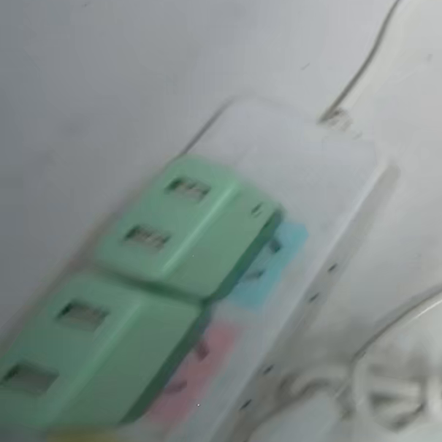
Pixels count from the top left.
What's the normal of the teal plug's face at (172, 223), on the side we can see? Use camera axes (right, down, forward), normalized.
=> (-0.38, -0.28, -0.88)
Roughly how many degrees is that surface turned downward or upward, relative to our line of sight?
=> Upward by 18 deg.
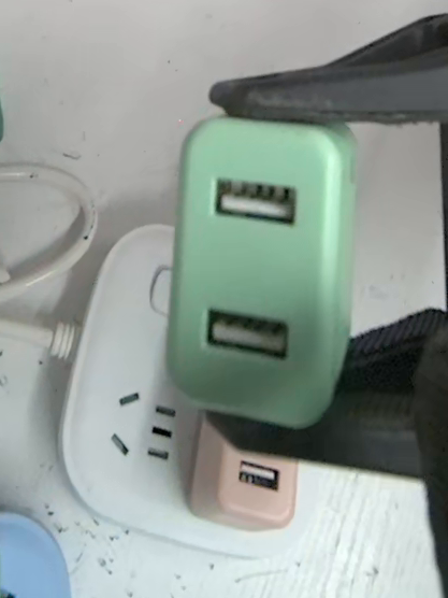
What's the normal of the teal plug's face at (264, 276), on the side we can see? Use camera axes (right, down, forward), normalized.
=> (-0.22, 0.28, -0.94)
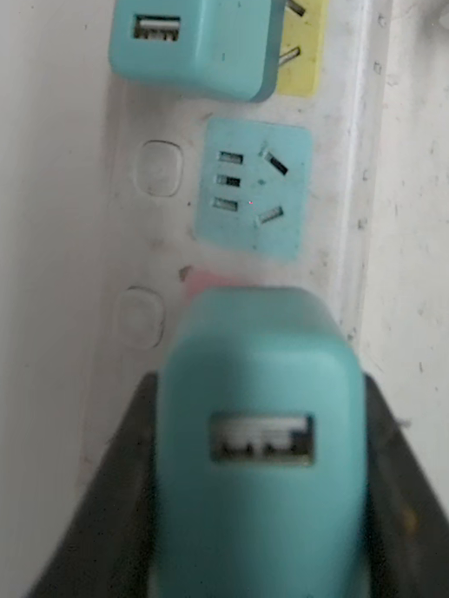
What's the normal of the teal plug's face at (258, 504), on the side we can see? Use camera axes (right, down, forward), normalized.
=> (-0.05, 0.26, -0.96)
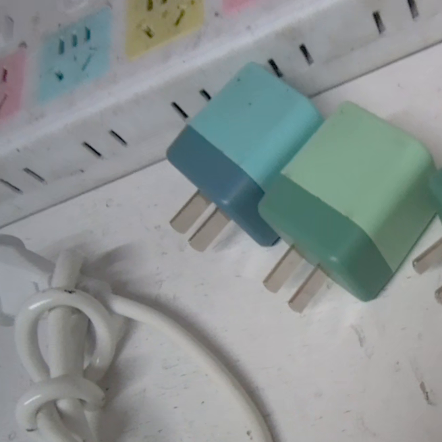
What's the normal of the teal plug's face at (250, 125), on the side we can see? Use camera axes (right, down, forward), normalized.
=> (-0.56, -0.53, -0.64)
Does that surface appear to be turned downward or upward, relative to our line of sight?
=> Upward.
